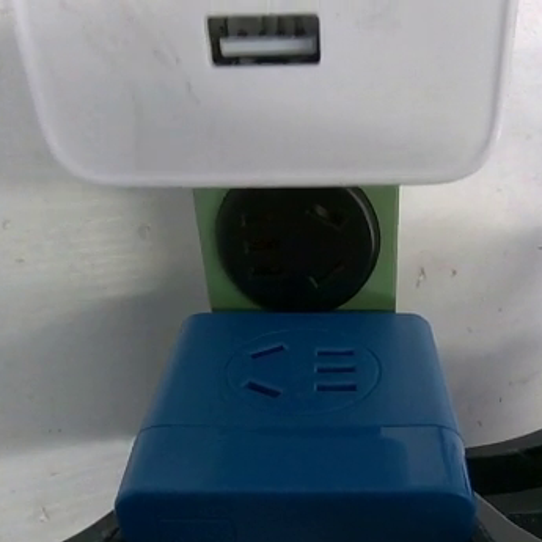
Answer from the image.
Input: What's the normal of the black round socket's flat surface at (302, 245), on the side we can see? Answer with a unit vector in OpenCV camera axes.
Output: (-0.04, 0.40, -0.91)
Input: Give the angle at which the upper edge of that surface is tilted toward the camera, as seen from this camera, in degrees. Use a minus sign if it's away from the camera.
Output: 22
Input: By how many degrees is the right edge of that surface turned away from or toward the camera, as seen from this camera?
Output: 0°.
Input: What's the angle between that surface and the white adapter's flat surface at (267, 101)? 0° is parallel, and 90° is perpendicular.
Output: 4°.
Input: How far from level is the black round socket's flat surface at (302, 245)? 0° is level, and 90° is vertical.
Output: 27°.
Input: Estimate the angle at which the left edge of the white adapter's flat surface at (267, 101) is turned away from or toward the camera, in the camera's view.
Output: Away from the camera by 2°.
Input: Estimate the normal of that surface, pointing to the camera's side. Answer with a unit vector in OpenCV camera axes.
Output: (-0.03, 0.33, -0.94)
